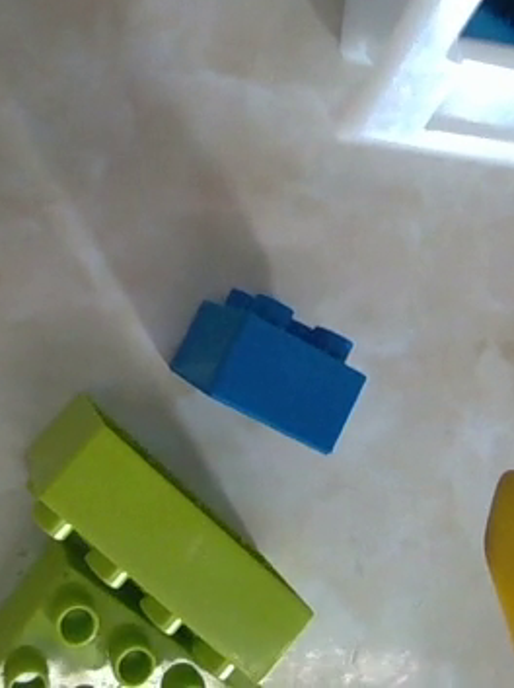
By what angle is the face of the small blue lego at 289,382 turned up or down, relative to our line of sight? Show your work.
Normal (right, down, forward): (0.32, 0.12, -0.94)
Result: down by 10°
